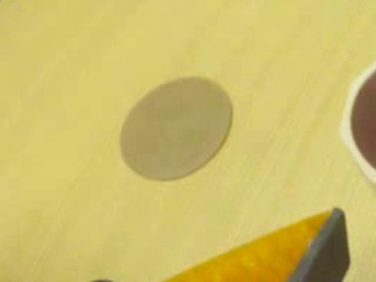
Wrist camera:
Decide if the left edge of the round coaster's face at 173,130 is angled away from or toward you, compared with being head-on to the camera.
Away from me.

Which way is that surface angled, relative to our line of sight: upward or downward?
Upward.

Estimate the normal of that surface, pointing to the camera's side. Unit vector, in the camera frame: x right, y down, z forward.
x=-0.51, y=-0.48, z=-0.71

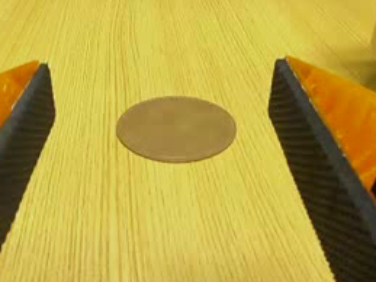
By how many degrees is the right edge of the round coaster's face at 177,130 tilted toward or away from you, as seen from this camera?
2° away from me.

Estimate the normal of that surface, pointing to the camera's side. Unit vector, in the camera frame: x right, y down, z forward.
x=0.03, y=-0.69, z=-0.72

